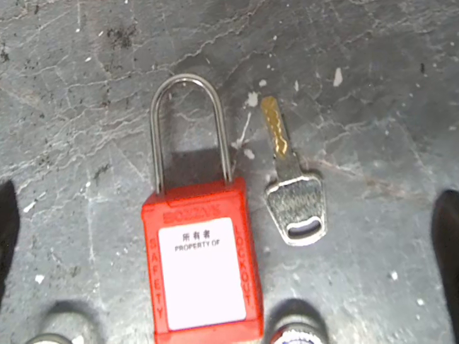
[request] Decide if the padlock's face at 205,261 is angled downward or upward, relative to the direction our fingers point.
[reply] up
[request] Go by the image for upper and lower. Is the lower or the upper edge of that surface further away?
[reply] lower
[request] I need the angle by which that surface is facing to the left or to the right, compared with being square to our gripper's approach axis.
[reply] 8° left
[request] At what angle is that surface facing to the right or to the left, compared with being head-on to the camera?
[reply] 8° left
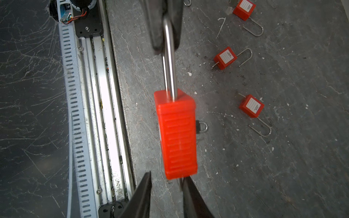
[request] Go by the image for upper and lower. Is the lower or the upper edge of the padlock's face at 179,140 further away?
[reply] lower
